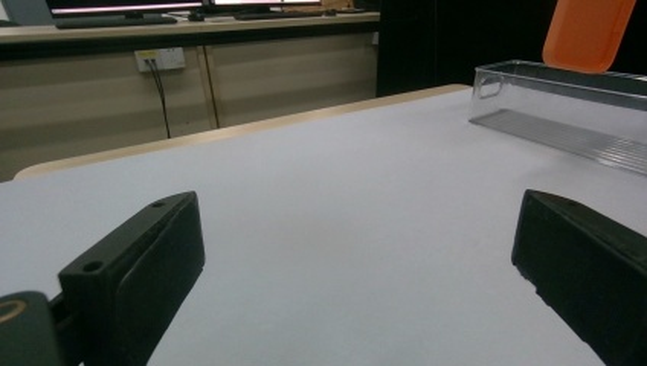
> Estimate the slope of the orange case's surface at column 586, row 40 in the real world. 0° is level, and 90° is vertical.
83°.
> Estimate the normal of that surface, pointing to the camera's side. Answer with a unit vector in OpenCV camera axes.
(-0.64, 0.29, -0.71)
